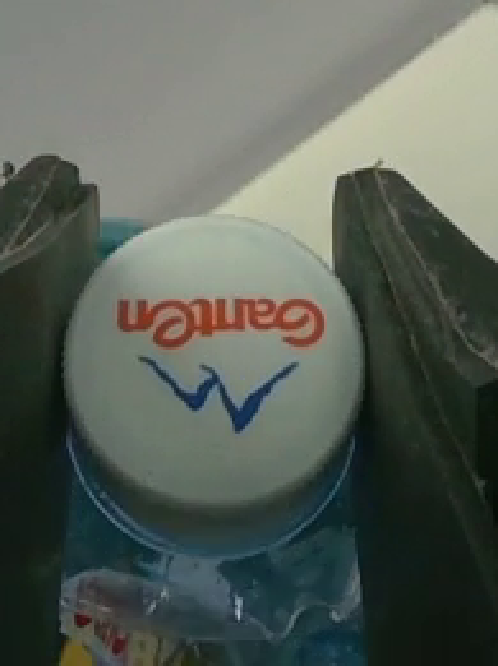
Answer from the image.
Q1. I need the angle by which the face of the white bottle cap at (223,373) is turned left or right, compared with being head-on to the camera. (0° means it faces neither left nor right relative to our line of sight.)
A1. 0°.

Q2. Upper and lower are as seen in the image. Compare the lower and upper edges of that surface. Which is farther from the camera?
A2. Upper.

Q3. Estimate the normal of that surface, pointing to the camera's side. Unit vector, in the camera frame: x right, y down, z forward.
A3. x=0.02, y=-0.39, z=-0.92

